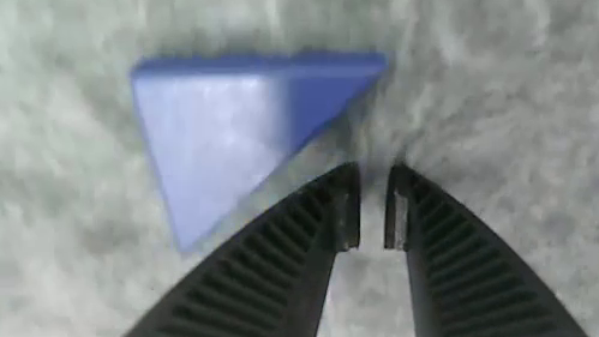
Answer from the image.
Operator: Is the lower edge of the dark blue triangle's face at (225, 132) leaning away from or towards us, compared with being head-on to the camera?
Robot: Away.
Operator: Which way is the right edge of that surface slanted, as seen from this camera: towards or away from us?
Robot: Towards.
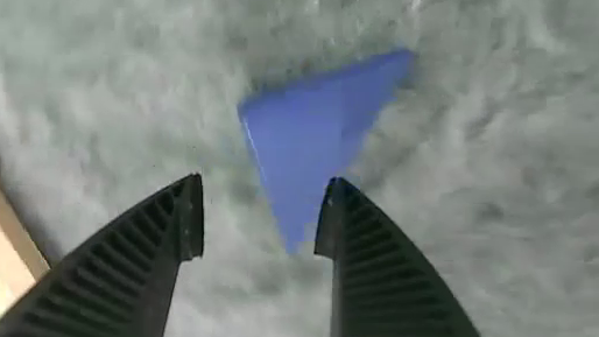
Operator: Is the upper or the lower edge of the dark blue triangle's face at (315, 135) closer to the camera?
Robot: The upper edge.
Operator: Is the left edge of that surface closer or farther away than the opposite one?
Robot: Closer.
